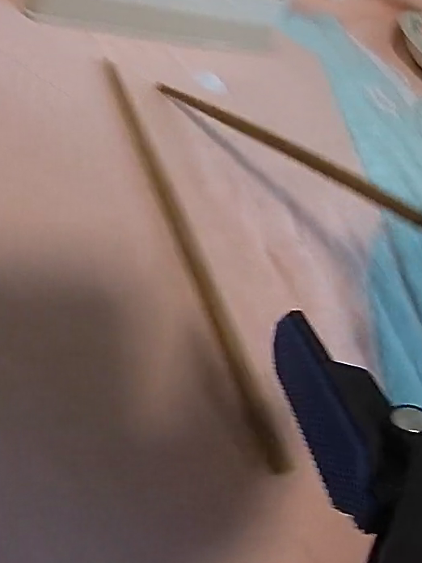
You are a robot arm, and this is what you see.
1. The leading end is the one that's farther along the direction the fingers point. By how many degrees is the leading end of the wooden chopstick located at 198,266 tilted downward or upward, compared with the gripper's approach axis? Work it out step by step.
Ends: upper 106,60; lower 284,472
Axis, lower to upper (right, down, forward): (-0.37, -0.83, 0.41)
Fingers: (-0.17, -0.44, 0.88)
Result: Up by 35°.
